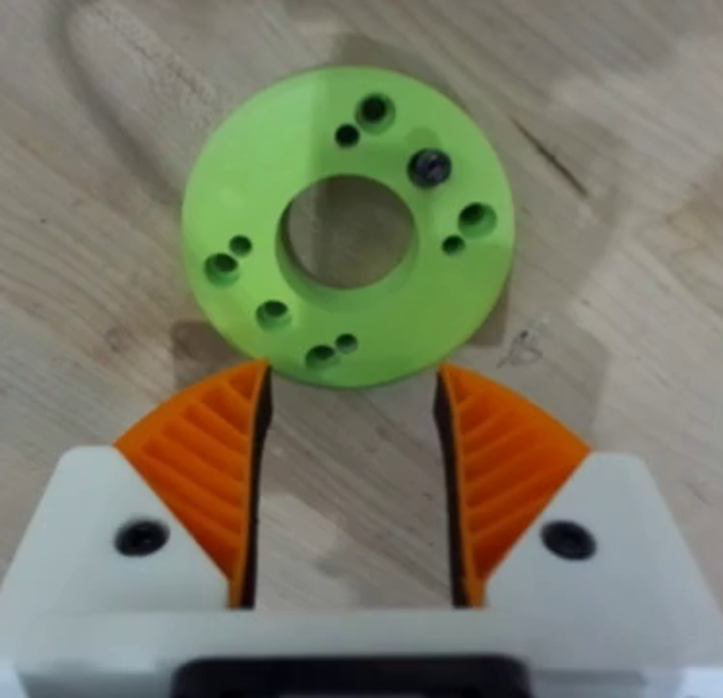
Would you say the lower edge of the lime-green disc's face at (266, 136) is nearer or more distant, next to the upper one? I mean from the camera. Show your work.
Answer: Normal (right, down, forward): [0.08, 0.48, -0.88]
Result: More distant.
